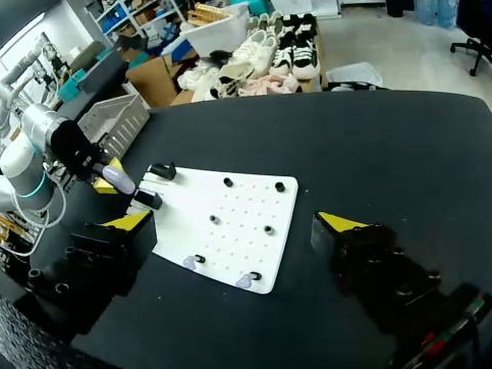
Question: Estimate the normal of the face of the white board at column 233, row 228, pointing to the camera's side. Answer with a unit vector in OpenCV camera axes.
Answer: x=-0.35, y=-0.46, z=-0.82

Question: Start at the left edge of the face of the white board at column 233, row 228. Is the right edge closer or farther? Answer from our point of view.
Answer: closer

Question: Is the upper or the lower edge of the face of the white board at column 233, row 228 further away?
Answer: the upper edge

